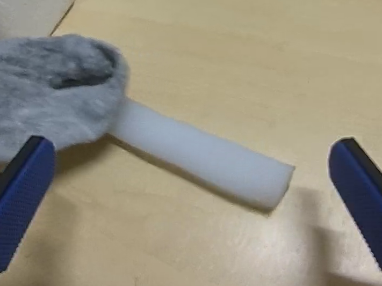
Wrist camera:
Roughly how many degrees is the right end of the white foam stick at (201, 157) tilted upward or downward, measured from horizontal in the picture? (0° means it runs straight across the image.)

25 degrees down

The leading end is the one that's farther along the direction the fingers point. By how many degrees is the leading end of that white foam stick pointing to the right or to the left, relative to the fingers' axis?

64 degrees left

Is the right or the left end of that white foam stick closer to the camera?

right

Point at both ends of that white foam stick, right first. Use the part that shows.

(285, 193) and (118, 115)

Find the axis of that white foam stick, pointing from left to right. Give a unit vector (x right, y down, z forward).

(0.87, 0.42, -0.25)

